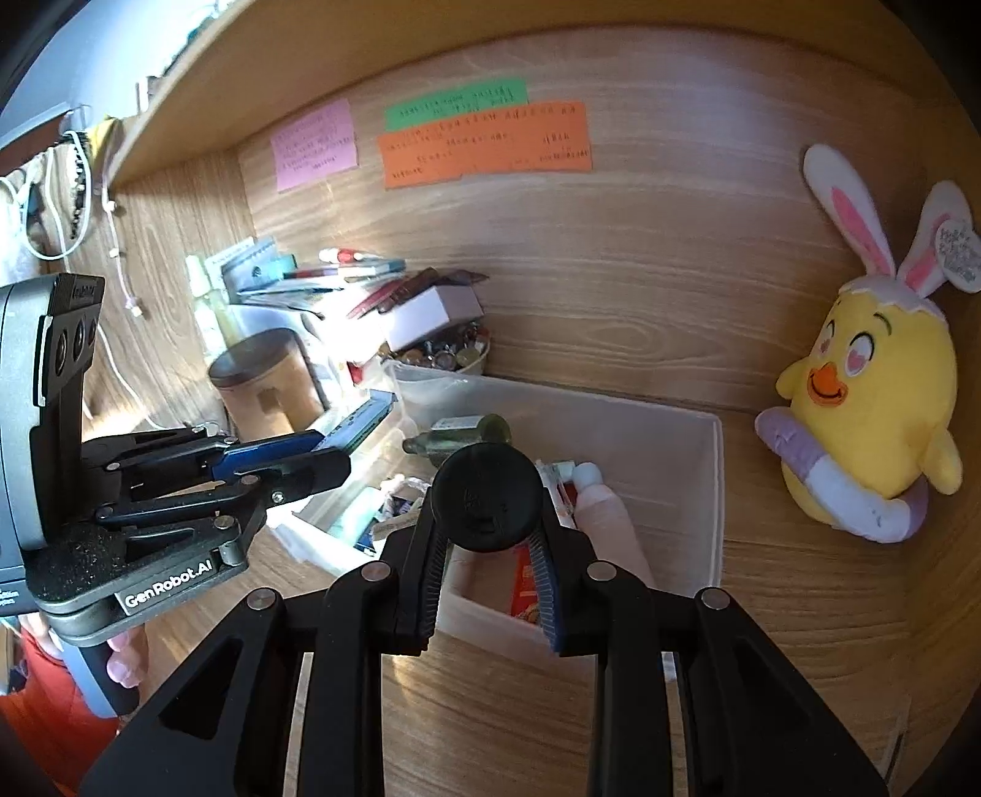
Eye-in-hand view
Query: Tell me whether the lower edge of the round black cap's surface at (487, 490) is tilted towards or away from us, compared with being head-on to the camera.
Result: Towards.
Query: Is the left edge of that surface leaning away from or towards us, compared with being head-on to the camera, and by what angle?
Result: Towards by 1°.
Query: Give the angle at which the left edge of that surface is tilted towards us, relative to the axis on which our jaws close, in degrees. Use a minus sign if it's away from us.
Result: 0
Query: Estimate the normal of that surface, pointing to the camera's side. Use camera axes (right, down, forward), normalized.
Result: (0.02, -0.39, -0.92)
